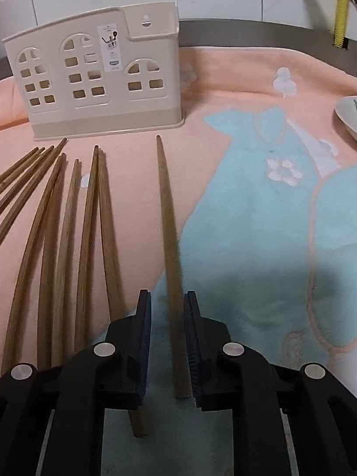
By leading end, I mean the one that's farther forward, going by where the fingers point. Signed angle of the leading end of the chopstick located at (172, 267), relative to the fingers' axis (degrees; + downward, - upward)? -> -32
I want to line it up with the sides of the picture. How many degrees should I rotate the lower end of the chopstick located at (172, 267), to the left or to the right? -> Turn it 5 deg left.
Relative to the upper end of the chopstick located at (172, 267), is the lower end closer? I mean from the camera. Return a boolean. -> True
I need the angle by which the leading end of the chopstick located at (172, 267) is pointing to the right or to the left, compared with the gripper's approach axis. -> 3 deg left.
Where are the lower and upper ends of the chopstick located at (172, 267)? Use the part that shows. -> (182, 398) and (160, 135)
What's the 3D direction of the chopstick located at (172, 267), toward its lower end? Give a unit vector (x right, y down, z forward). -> [0.08, 0.75, -0.66]
